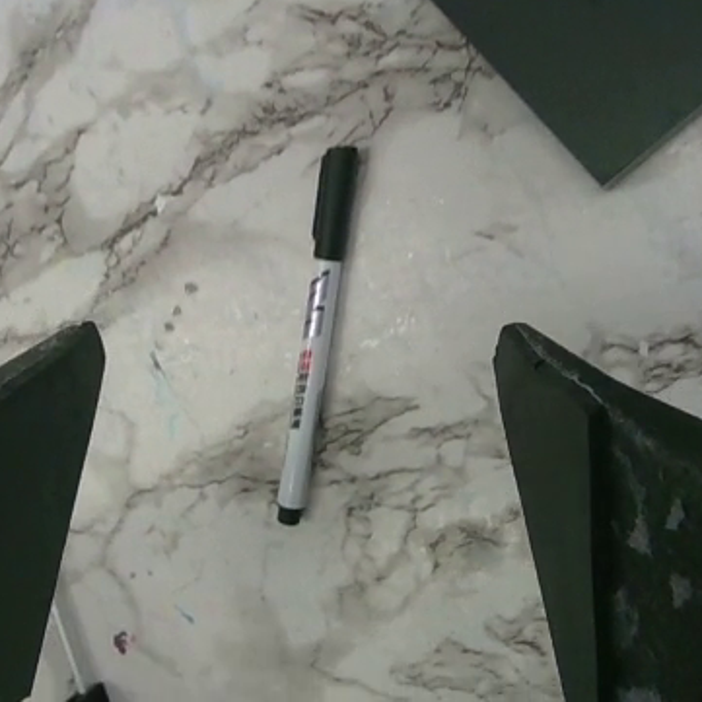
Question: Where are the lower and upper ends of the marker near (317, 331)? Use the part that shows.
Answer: (290, 524) and (343, 147)

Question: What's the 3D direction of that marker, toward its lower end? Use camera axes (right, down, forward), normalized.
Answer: [-0.14, 0.97, 0.17]

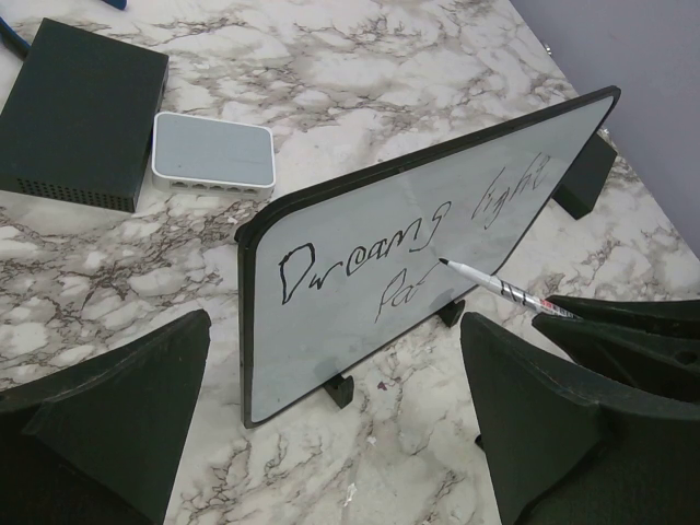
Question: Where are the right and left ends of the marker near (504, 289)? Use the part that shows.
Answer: (576, 322) and (439, 259)

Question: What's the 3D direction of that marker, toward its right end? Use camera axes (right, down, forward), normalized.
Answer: [0.86, 0.42, -0.29]

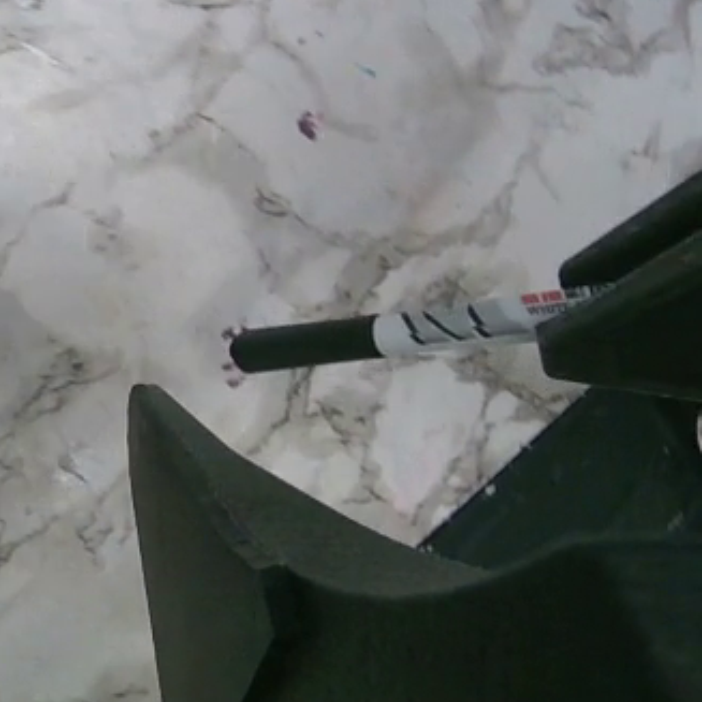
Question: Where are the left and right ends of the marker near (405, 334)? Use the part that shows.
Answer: (231, 357) and (610, 307)

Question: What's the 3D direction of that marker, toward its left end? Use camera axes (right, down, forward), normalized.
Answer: [-0.84, 0.12, 0.53]

